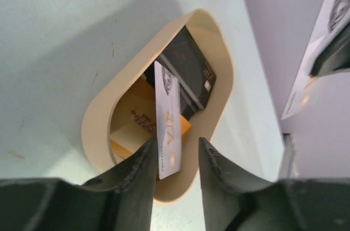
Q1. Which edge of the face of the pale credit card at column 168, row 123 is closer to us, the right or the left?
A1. left

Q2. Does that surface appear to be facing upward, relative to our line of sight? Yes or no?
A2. yes

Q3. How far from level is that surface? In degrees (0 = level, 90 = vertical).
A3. 21 degrees

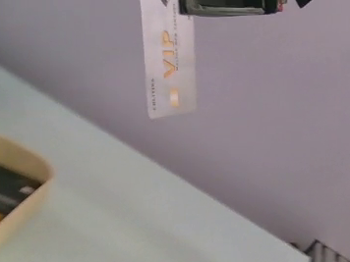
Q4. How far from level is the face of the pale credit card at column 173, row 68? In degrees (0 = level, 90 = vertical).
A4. 61 degrees

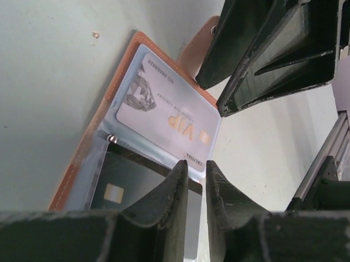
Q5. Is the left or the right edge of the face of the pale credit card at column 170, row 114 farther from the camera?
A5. right

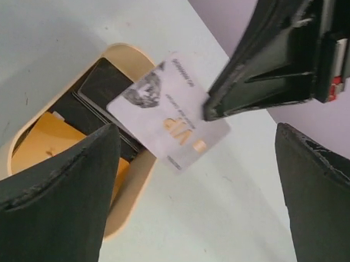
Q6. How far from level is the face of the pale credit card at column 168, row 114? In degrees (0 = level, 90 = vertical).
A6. 54 degrees

